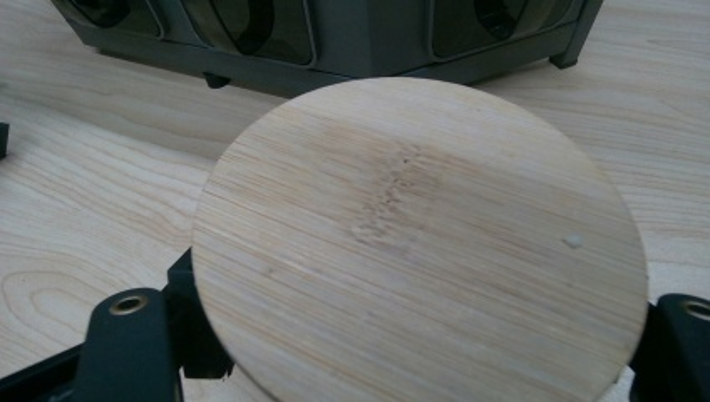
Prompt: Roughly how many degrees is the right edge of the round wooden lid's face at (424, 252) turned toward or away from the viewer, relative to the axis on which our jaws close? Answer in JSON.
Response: {"direction": "toward", "degrees": 1}

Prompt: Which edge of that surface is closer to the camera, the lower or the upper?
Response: The lower edge

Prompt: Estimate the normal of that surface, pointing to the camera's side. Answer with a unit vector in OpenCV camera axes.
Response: [-0.01, -0.58, -0.81]

